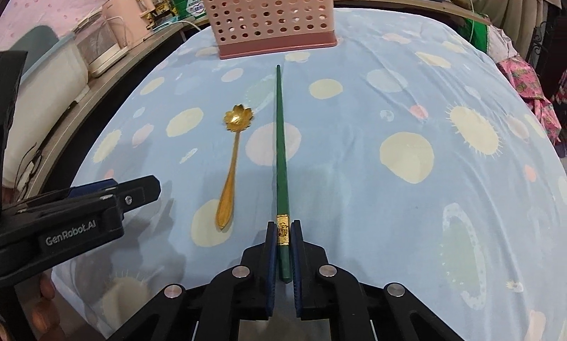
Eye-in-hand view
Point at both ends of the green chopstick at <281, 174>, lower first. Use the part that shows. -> <285, 283> and <278, 65>
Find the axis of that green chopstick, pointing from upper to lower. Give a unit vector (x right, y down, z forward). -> x=0.03, y=0.78, z=-0.63
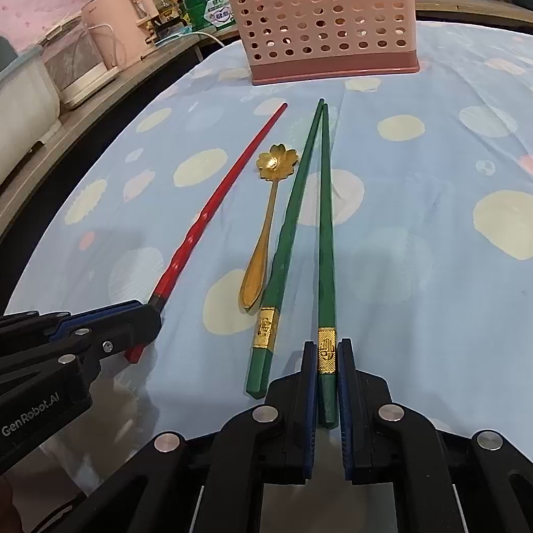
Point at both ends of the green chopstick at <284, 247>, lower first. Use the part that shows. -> <253, 398> and <322, 99>
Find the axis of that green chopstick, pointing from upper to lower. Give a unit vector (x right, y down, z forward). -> x=-0.20, y=0.82, z=-0.54
